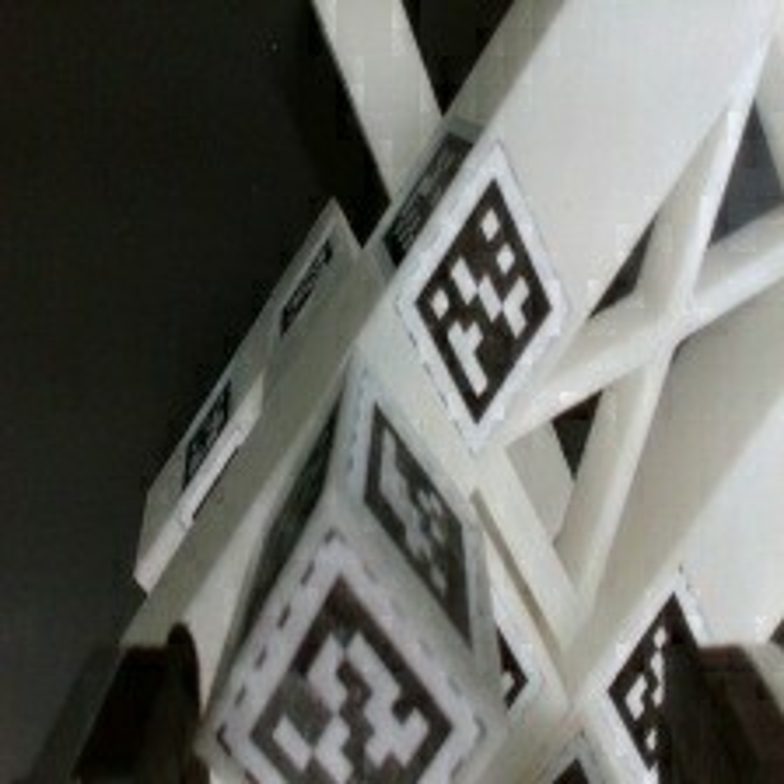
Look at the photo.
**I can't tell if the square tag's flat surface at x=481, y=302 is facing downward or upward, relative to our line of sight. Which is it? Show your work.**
Normal (right, down, forward): [0.15, 0.33, -0.93]
Result: Down.

